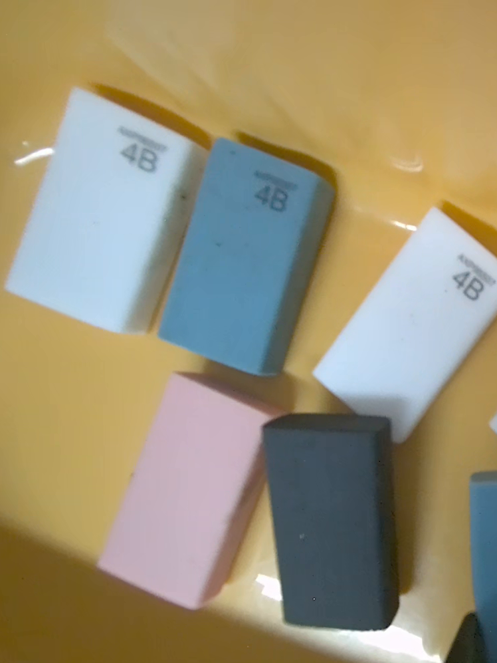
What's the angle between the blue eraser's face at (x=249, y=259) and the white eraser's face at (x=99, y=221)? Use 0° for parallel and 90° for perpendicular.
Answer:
2°
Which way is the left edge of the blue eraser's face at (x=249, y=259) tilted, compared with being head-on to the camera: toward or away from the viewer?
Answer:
away
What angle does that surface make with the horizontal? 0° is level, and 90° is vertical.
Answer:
1°
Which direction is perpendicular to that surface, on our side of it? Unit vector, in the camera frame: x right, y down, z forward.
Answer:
x=-0.52, y=-0.03, z=-0.86
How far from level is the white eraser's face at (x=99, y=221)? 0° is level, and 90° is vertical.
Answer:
3°
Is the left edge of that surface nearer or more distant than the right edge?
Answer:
more distant
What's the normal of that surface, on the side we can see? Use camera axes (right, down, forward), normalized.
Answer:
x=-0.49, y=-0.03, z=-0.87
